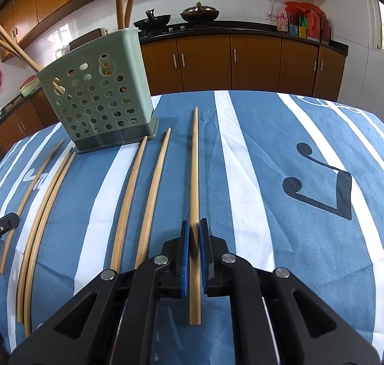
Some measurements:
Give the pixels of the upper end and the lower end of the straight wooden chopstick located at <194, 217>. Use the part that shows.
<194, 107> and <194, 325>

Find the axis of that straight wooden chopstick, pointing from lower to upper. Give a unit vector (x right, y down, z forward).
[0.01, -0.76, 0.64]

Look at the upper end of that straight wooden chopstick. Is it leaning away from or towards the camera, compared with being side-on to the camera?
away

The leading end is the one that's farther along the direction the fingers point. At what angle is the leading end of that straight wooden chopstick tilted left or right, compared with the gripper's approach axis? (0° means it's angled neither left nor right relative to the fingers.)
0°

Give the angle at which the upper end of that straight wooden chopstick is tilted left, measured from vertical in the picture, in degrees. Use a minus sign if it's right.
0

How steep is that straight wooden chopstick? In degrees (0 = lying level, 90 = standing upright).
0°

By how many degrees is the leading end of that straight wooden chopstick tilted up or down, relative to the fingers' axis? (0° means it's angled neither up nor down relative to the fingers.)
35° up

